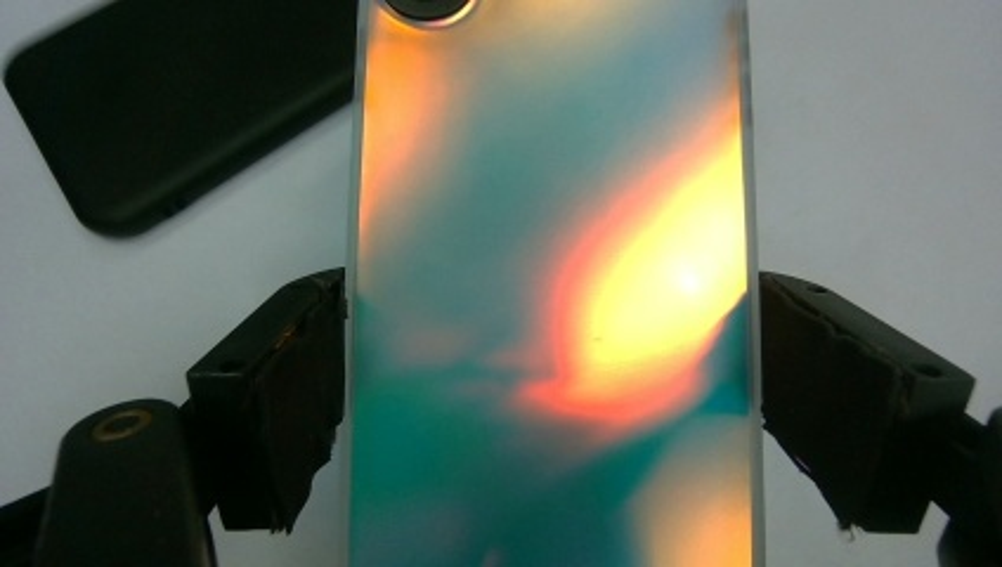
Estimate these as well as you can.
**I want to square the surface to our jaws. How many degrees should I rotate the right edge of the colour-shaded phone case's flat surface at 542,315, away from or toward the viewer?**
0 degrees

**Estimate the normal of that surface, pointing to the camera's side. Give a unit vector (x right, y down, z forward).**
(0.00, -0.05, -1.00)

